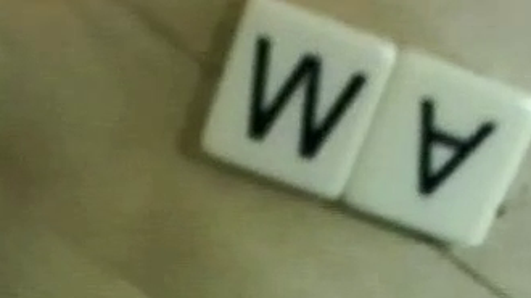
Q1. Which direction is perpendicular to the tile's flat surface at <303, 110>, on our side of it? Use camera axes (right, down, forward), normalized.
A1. x=0.05, y=0.18, z=-0.98

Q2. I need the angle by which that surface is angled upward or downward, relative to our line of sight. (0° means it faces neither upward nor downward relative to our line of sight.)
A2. 9 degrees down

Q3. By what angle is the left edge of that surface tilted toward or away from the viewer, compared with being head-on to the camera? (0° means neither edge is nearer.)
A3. 4 degrees toward

